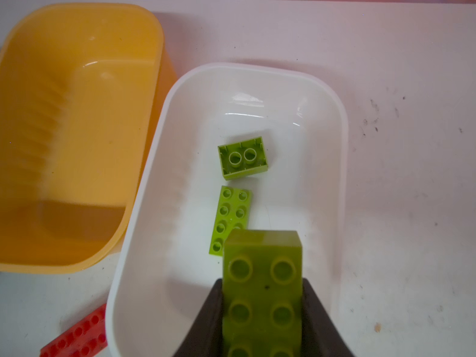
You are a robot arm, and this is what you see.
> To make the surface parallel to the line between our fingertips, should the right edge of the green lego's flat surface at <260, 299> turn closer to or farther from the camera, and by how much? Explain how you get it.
Normal (right, down, forward): (-0.12, -0.05, -0.99)
Line between the fingertips: (1.00, 0.00, -0.09)
Result: Turn it 2° farther from the camera.
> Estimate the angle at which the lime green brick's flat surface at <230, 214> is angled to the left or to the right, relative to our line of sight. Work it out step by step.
Normal (right, down, forward): (-0.14, -0.24, -0.96)
Result: 10° left.
